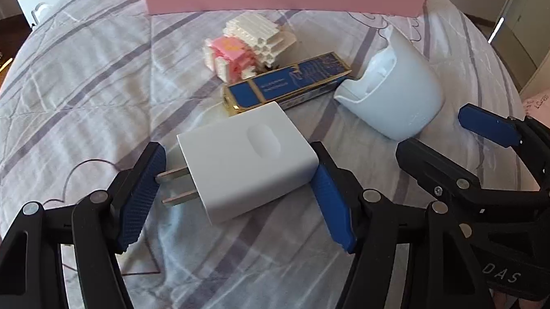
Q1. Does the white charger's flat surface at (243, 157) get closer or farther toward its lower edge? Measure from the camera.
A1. closer

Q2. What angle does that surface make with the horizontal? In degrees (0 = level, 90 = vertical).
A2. 3°

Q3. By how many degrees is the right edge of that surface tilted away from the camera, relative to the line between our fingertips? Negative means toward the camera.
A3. -1

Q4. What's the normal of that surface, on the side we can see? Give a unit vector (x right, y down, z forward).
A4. (0.12, -0.44, -0.89)

